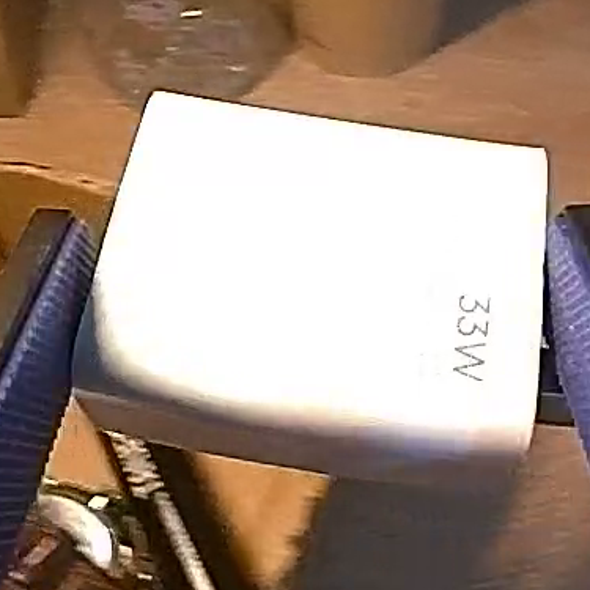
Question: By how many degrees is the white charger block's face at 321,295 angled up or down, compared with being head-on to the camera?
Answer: 24° up

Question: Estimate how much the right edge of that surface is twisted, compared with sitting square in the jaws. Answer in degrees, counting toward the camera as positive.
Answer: 0

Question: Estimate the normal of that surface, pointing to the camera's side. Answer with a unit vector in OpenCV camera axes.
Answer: [-0.01, -0.41, -0.91]

